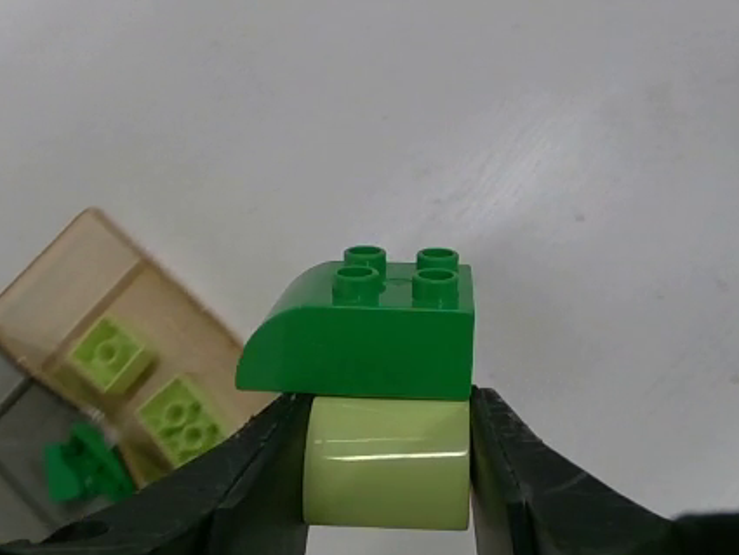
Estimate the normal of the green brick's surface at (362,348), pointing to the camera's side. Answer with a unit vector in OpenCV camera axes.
x=-0.18, y=0.15, z=-0.97
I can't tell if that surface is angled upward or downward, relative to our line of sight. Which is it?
downward
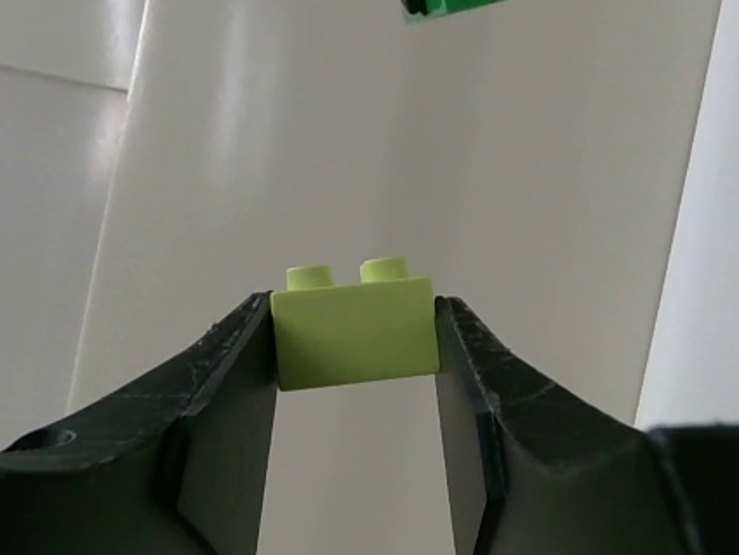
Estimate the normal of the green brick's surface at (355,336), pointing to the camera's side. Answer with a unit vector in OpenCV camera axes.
x=0.05, y=0.00, z=-1.00
